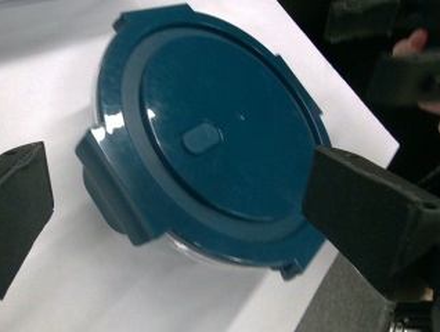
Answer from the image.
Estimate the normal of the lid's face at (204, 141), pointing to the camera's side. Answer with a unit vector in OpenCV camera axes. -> x=0.58, y=-0.38, z=-0.72
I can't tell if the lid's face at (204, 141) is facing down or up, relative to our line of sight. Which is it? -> Up.
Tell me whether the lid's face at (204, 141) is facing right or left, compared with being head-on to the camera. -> Right.
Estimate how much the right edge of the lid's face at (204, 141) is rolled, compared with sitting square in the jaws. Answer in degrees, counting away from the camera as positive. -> 25
